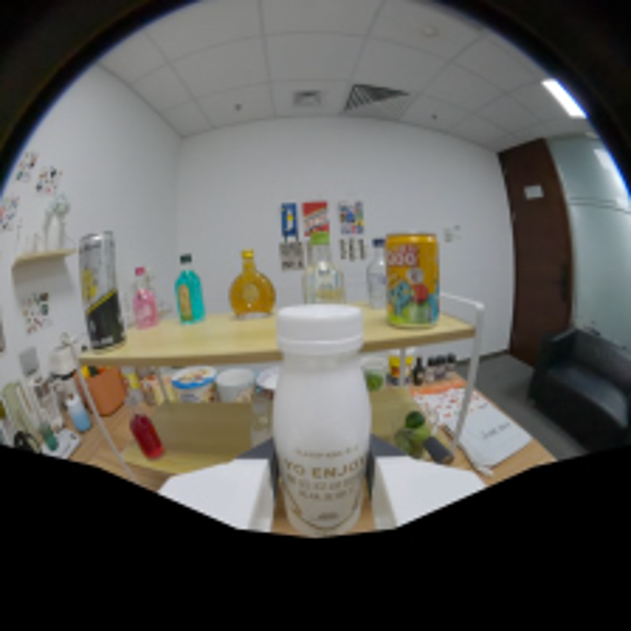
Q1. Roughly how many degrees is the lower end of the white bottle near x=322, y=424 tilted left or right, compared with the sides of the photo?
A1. Right by 3°

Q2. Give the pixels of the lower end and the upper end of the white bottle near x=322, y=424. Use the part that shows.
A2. x=327, y=536 and x=316, y=306

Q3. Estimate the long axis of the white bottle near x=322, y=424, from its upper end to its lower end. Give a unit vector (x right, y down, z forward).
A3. [0.05, 1.00, 0.07]

